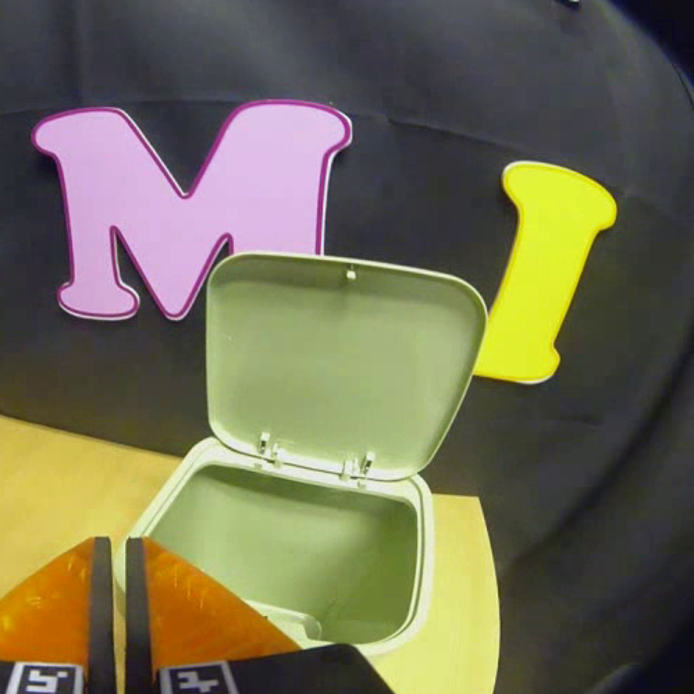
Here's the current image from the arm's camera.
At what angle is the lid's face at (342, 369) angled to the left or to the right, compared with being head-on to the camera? Left by 7°
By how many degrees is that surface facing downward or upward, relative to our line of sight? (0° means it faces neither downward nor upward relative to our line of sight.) Down by 32°
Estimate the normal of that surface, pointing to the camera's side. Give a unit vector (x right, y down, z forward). x=-0.09, y=0.48, z=-0.87
